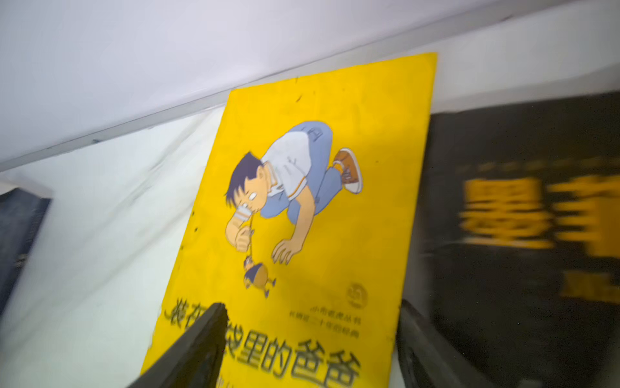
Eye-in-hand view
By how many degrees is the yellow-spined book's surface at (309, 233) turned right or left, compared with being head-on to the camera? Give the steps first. Normal (right, down, forward): (-0.42, -0.24, -0.88)
Result: Left by 25 degrees.
